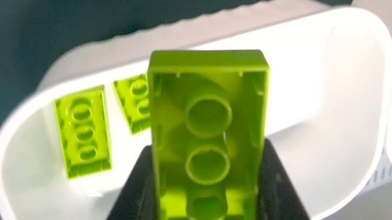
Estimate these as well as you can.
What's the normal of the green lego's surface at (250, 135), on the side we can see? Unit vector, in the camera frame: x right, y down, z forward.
(0.02, 0.56, -0.83)

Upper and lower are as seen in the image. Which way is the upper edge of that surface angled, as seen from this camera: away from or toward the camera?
Toward the camera

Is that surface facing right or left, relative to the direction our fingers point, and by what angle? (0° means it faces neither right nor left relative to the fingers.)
Right by 2 degrees

